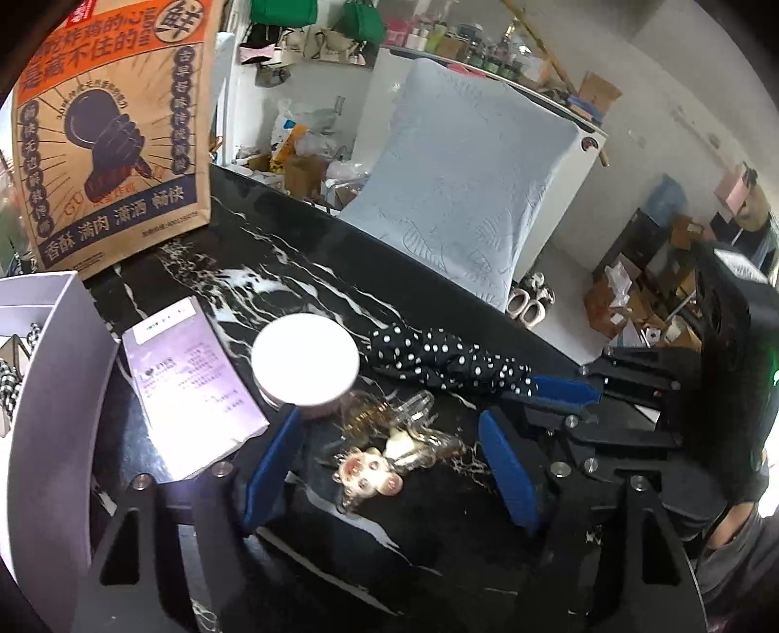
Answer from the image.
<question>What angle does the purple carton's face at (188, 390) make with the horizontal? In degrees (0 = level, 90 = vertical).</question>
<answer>1 degree</answer>
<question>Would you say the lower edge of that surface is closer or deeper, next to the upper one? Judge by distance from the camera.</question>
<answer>closer</answer>
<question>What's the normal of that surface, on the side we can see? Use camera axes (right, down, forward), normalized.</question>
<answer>x=0.25, y=-0.65, z=-0.72</answer>
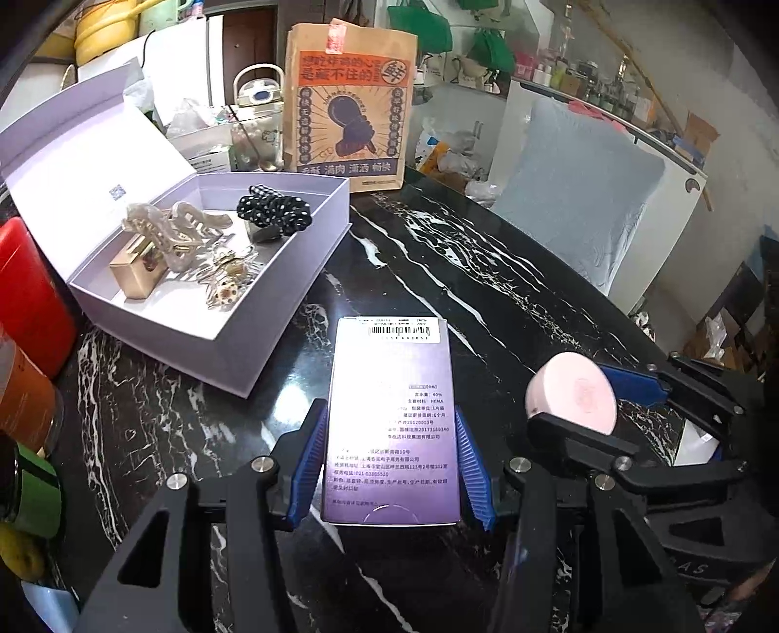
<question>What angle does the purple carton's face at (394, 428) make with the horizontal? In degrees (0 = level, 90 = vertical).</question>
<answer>7 degrees</answer>
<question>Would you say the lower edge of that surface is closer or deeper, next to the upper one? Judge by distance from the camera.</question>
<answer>closer</answer>
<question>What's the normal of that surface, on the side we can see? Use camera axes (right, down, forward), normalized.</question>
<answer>x=0.03, y=-0.58, z=-0.81</answer>
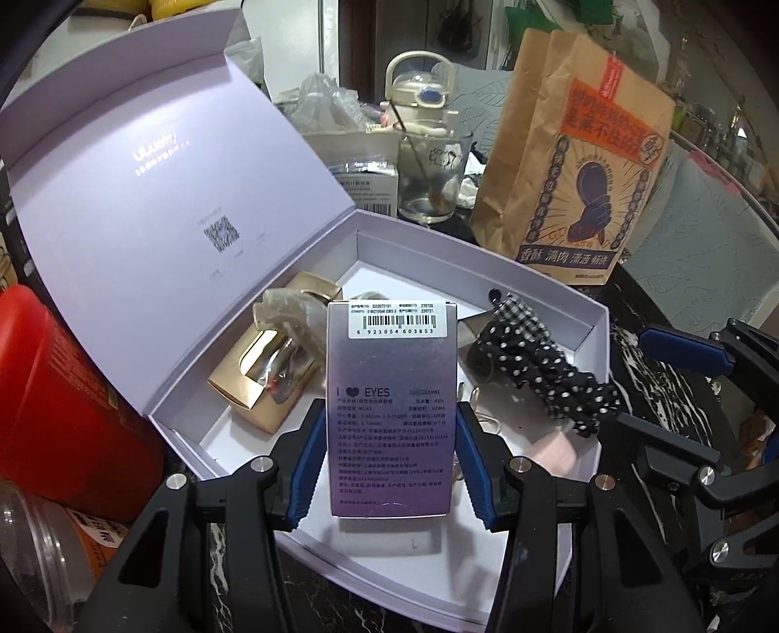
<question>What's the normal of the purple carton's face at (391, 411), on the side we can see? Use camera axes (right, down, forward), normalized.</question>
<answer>x=0.05, y=-0.18, z=-0.98</answer>
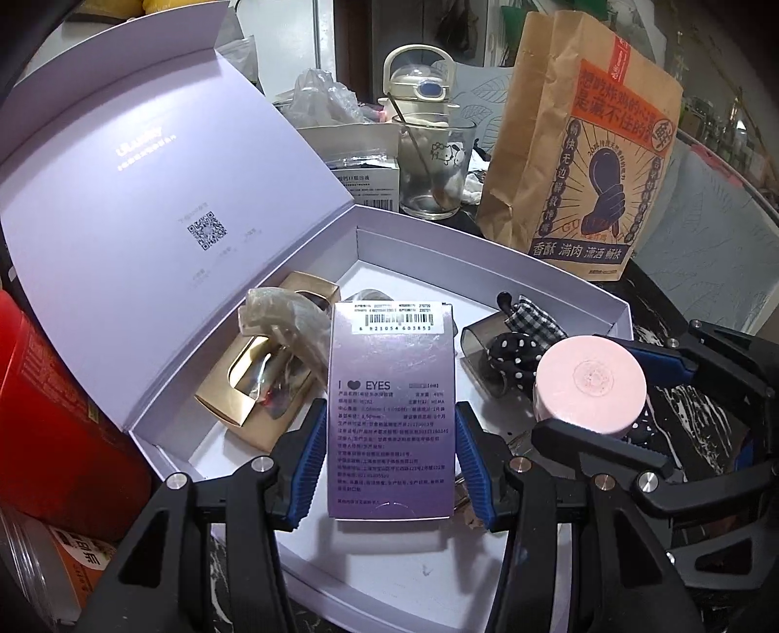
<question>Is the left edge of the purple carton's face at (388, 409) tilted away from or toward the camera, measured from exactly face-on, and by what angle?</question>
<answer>toward the camera by 3 degrees</answer>
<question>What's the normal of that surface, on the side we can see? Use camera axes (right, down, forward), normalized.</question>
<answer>x=0.05, y=-0.34, z=-0.94</answer>
